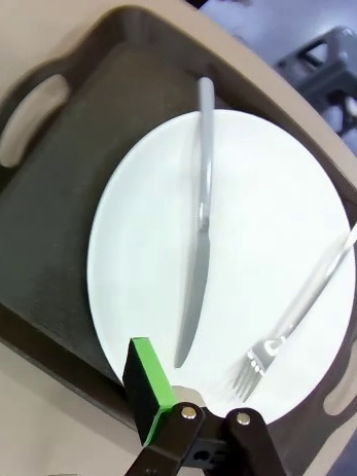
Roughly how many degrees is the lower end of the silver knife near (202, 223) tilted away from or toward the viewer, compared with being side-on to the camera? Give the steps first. Ends: lower (181, 368); upper (206, 77)
Axis, upper to lower (right, down, forward): x=-0.11, y=0.99, z=-0.06
Result: toward by 7°
